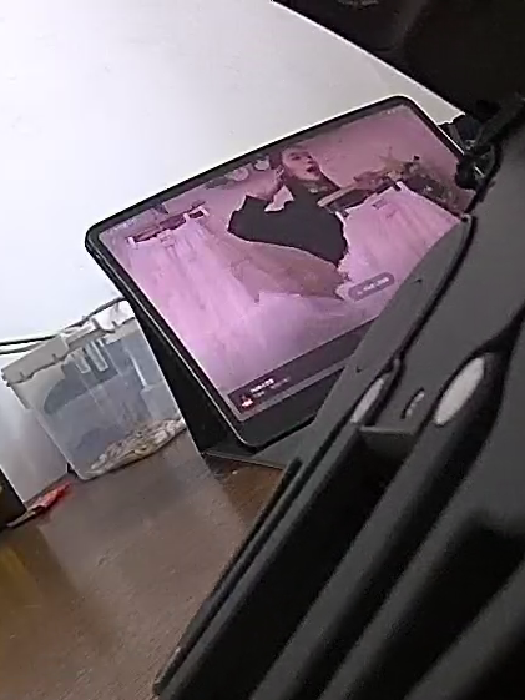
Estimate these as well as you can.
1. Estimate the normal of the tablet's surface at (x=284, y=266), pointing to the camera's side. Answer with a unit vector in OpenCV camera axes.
(0.10, -0.42, -0.90)
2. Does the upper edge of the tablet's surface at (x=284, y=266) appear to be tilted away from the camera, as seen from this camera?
yep
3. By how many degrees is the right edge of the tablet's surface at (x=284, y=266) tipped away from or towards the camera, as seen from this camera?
8 degrees away from the camera
